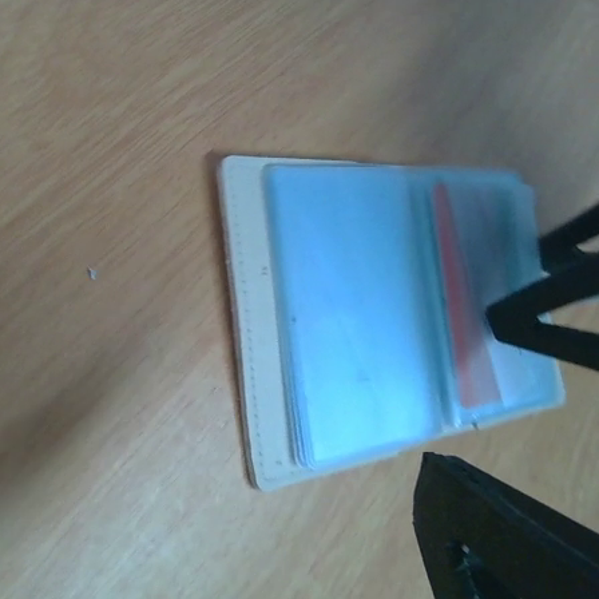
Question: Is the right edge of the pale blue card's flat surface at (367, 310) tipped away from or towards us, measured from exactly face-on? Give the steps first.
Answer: Normal (right, down, forward): (0.58, -0.12, -0.81)
Result: away

